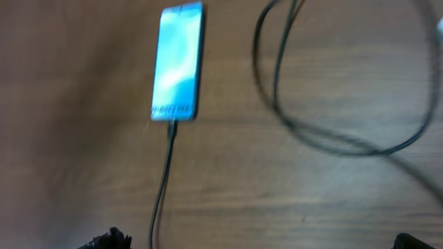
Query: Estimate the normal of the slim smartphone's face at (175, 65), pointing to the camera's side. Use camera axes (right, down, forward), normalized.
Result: (-0.53, -0.16, -0.84)
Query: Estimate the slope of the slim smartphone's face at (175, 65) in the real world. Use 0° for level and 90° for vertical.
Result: 1 degree.
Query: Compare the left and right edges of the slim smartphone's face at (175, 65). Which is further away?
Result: The left edge.
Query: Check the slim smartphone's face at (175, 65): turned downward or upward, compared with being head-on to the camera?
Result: Upward.
